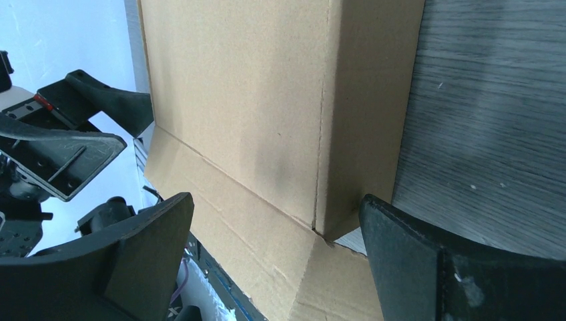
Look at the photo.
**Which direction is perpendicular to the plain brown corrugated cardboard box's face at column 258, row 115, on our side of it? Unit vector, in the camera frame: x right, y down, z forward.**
x=-0.78, y=0.17, z=-0.60

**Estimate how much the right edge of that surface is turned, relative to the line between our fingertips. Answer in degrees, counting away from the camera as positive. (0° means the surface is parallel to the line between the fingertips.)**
-52

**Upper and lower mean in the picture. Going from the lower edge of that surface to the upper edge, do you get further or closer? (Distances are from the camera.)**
Closer

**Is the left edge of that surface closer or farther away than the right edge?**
Farther away

